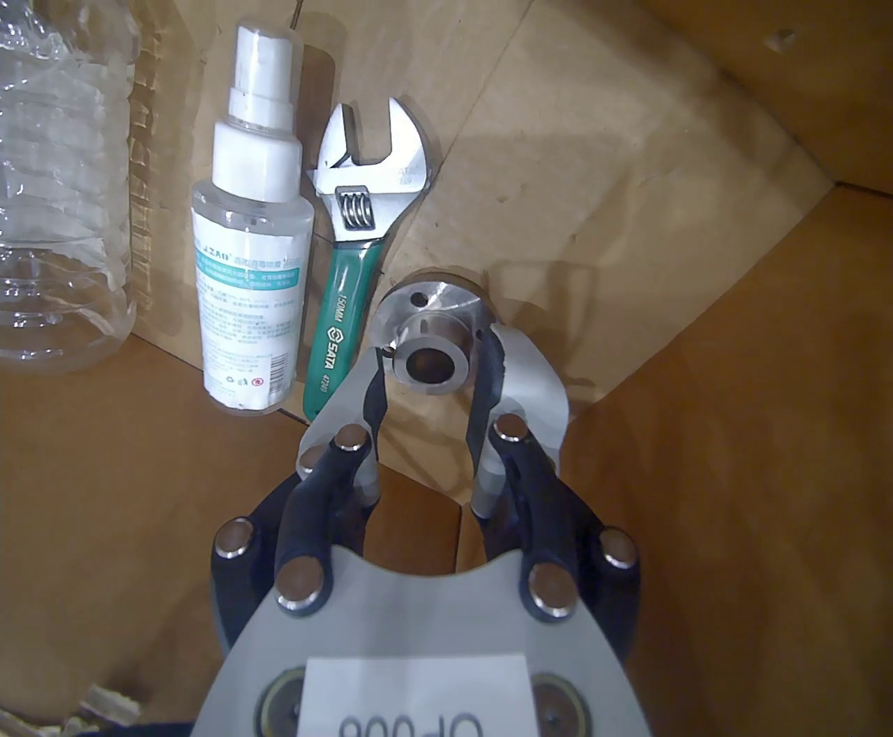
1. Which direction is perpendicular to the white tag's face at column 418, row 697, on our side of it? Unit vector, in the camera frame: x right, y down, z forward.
(0.03, -0.65, -0.76)
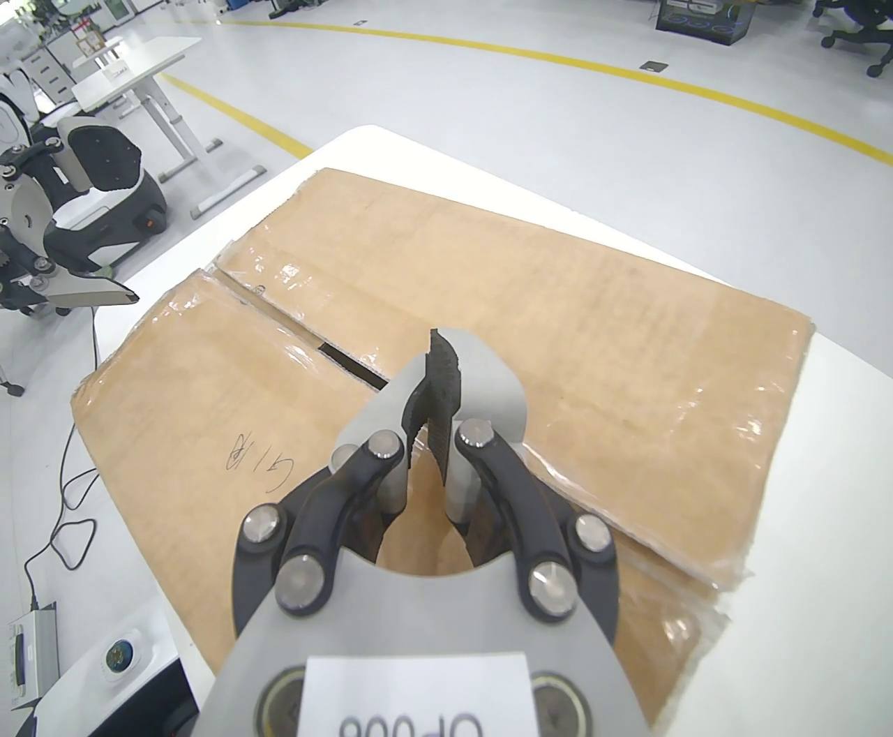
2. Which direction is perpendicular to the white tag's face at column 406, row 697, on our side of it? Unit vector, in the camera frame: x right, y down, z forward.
(0.03, -0.73, -0.68)
